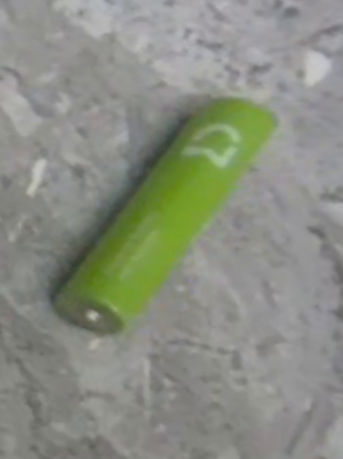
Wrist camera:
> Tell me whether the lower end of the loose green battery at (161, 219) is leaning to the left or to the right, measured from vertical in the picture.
to the left
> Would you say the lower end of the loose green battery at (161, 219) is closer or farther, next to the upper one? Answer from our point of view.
closer
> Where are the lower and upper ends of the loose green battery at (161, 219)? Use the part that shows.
(82, 327) and (248, 101)
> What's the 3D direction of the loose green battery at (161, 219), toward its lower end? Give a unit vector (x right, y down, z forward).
[-0.41, 0.74, -0.53]
